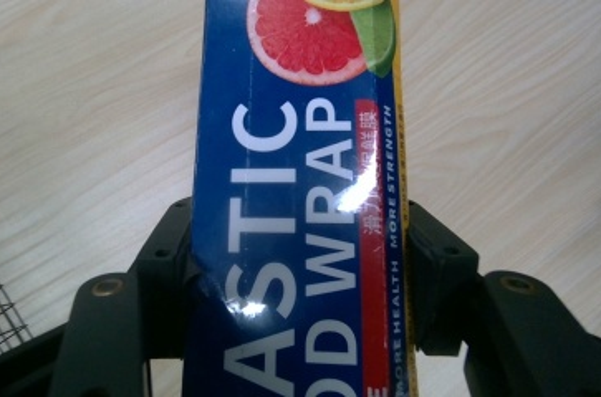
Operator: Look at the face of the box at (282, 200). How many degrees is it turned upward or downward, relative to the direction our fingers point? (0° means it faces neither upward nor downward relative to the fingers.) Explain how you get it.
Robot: Normal (right, down, forward): [0.05, -0.20, -0.98]
Fingers: [-0.11, -0.32, 0.94]
Result: 30 degrees upward
